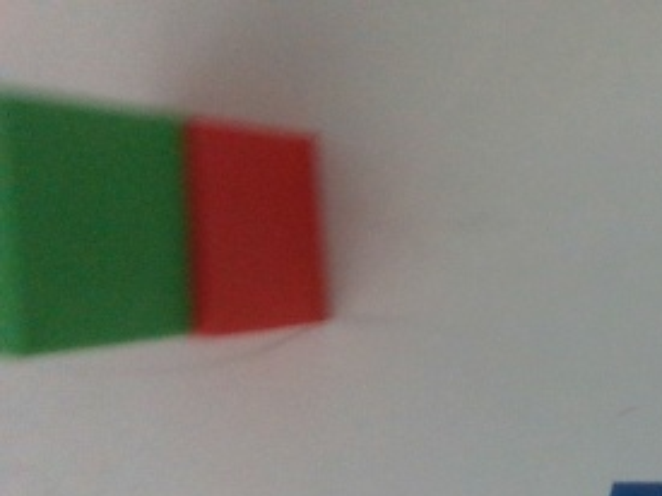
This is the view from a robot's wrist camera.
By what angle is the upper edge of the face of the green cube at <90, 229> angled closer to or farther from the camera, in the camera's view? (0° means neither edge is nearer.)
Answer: Farther from the camera by 1°.
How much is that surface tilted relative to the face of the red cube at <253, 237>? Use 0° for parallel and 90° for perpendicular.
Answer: 3°.
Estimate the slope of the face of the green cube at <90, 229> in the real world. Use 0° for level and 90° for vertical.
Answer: 84°.
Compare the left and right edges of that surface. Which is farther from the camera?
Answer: The right edge.
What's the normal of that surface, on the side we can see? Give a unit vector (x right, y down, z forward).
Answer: x=0.83, y=0.01, z=-0.55
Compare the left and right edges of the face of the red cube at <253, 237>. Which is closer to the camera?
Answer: The left edge.
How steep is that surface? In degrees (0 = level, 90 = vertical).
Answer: 86°.
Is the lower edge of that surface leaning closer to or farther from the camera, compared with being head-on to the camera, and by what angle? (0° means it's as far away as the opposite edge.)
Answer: 0°.
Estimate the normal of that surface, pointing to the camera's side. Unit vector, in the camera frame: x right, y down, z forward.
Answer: x=0.86, y=0.01, z=-0.51
